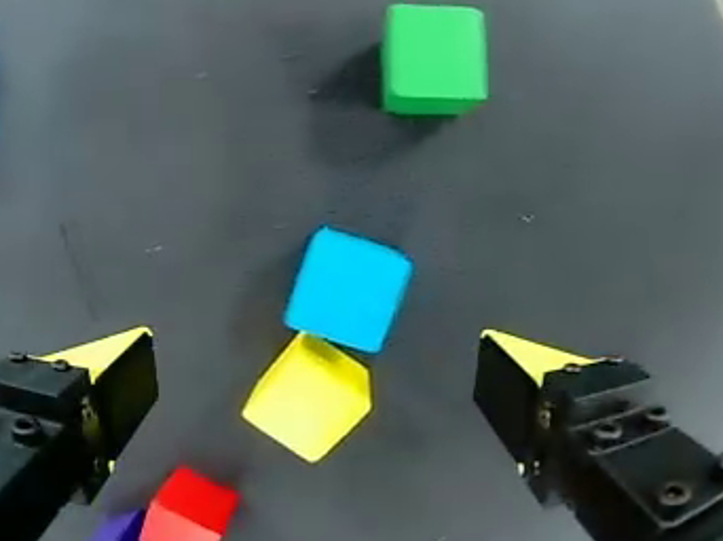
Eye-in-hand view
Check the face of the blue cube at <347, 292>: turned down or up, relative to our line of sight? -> Down.
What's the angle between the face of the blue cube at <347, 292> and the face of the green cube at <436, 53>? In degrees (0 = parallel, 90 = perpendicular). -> 3 degrees.
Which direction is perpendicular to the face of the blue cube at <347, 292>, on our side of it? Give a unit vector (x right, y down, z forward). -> (0.01, 0.13, -0.99)
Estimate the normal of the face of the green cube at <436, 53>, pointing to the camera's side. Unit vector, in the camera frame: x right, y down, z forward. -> (0.01, 0.17, -0.99)
